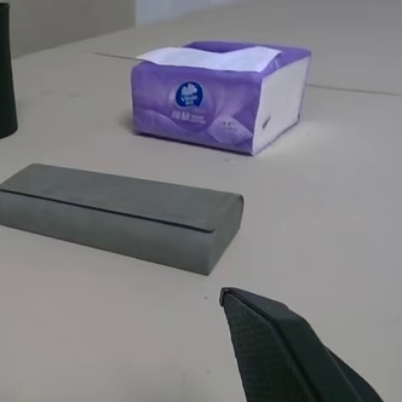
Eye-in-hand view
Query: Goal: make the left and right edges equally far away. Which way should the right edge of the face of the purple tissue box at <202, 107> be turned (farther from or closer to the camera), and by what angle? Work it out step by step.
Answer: Normal (right, down, forward): [-0.48, 0.34, -0.81]
Result: turn it farther from the camera by 29°
